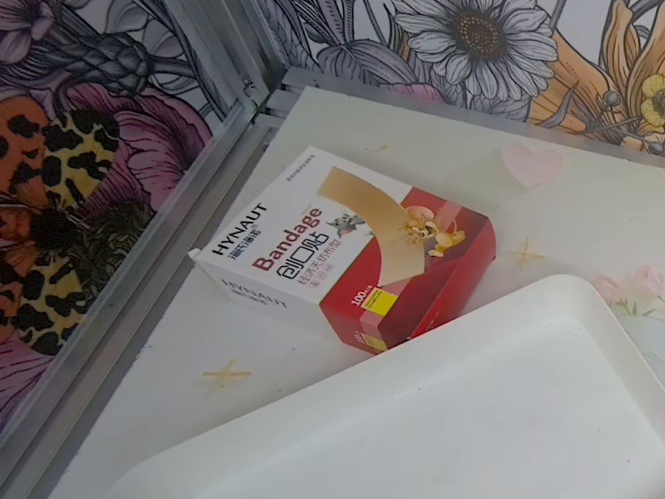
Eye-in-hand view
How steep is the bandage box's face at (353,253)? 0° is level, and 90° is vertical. 2 deg
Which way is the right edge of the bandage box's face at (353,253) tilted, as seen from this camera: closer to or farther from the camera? closer
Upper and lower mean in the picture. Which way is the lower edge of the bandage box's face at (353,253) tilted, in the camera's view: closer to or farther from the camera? closer
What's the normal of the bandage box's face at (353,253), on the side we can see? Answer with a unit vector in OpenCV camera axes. (-0.29, -0.59, -0.75)
